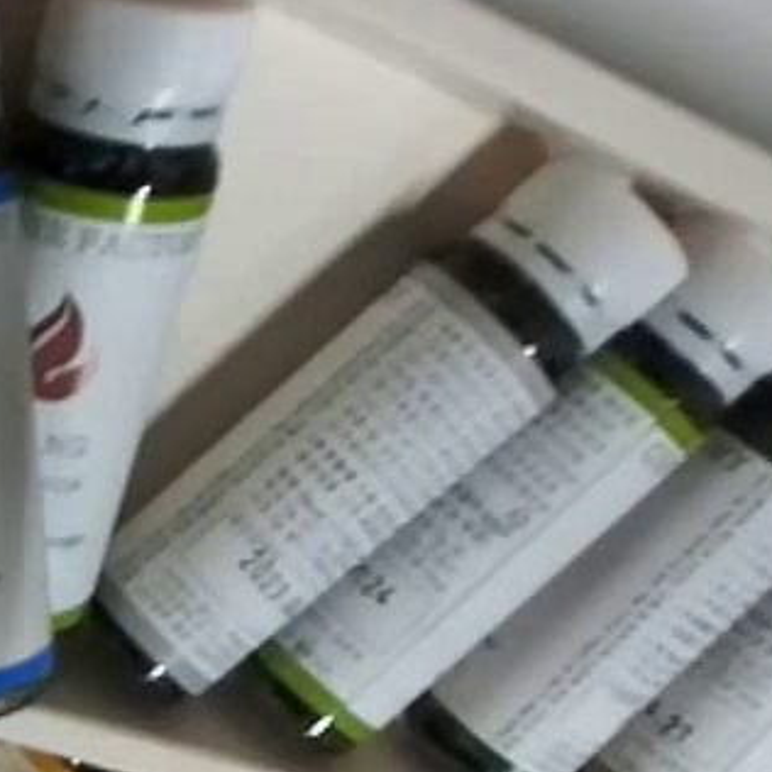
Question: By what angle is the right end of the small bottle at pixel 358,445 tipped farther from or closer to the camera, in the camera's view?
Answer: Farther by 4°

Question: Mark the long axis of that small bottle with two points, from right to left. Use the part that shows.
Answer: 644,198 and 111,658

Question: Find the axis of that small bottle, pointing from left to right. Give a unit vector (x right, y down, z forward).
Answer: (0.73, -0.67, 0.09)

